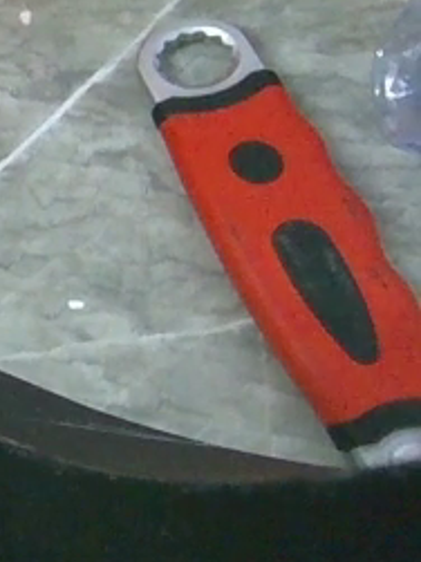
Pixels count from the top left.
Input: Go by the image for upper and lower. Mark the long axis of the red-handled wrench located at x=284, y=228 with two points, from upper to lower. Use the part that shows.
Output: x=184, y=23 and x=400, y=463
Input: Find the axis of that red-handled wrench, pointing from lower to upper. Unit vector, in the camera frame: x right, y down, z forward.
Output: x=-0.29, y=-0.90, z=0.33
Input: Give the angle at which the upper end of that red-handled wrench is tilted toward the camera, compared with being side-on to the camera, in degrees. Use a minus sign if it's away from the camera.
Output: -21
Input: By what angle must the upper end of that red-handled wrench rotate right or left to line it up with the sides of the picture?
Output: turn it 26 deg right
